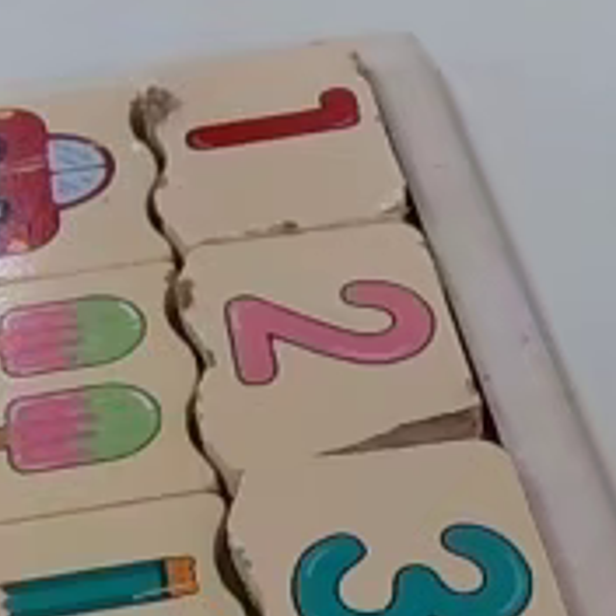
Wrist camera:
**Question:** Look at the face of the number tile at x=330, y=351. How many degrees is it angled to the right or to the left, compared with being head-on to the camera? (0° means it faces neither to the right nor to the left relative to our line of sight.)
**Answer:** 3° left

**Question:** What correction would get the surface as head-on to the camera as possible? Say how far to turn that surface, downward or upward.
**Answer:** turn it 50° down

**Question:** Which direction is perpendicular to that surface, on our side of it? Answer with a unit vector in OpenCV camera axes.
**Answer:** (-0.04, -0.79, -0.61)

